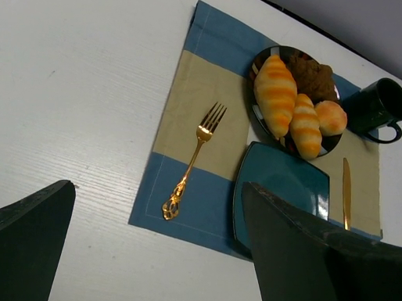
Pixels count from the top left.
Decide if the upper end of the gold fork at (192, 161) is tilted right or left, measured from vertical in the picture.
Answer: Right.
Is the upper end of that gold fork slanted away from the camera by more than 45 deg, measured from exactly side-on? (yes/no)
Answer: No.
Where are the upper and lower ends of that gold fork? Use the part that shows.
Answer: (218, 103) and (165, 219)
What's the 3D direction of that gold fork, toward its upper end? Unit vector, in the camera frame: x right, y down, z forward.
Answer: x=0.37, y=-0.82, z=0.44
